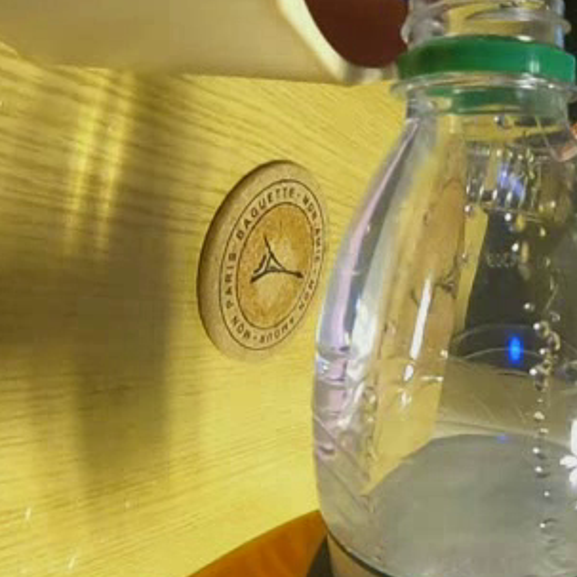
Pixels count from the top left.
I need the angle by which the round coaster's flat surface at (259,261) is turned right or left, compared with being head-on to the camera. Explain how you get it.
Normal (right, down, forward): [0.82, 0.07, -0.56]
Result: 53 degrees right.
